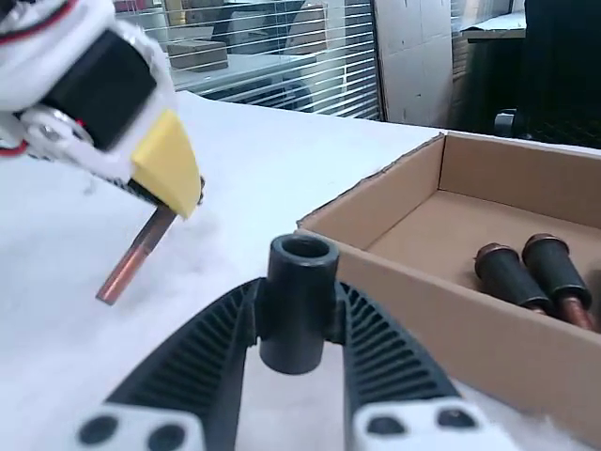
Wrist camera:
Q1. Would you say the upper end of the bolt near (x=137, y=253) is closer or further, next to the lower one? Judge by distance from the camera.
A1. Further.

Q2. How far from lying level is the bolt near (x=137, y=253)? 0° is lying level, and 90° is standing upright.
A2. 27 degrees.

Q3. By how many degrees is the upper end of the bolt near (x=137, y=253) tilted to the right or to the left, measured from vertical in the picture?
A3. Right by 35 degrees.

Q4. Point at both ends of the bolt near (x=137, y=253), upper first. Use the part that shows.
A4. (x=169, y=208) and (x=103, y=302)

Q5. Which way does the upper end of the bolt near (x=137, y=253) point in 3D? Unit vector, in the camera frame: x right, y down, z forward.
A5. x=0.41, y=-0.80, z=0.44

